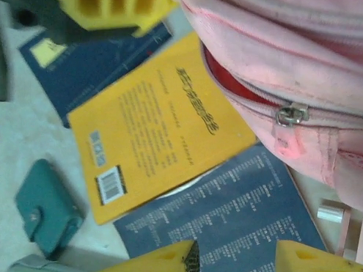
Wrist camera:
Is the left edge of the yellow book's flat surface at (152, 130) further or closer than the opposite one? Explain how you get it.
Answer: Normal (right, down, forward): (-0.53, -0.18, -0.83)
Result: Further.
